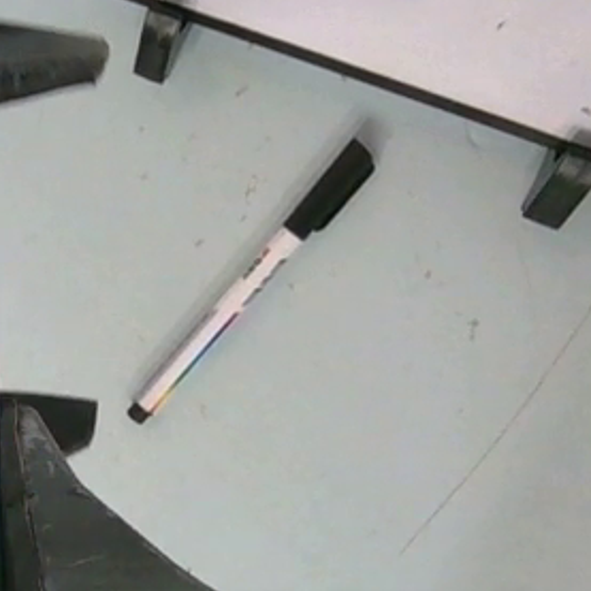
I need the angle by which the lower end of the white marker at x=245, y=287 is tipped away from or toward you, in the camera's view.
Away from me by 8 degrees
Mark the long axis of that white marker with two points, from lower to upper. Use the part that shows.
x=131, y=417 and x=368, y=148
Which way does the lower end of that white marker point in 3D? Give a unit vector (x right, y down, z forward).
(-0.65, 0.75, 0.11)
